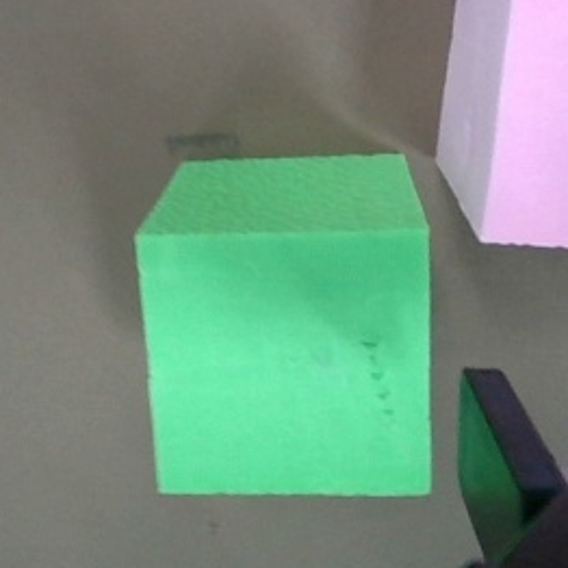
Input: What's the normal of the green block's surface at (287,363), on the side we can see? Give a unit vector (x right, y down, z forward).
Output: x=-0.02, y=0.39, z=-0.92
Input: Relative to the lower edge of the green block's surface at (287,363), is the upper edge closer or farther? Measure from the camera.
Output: closer
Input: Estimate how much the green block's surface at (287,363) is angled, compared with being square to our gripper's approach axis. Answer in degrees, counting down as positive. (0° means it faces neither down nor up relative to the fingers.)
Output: 5
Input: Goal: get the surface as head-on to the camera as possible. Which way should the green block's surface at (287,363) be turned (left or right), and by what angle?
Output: turn it 1° right
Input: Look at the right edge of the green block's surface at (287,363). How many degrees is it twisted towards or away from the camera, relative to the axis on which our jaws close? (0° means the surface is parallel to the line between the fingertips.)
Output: 2° towards the camera
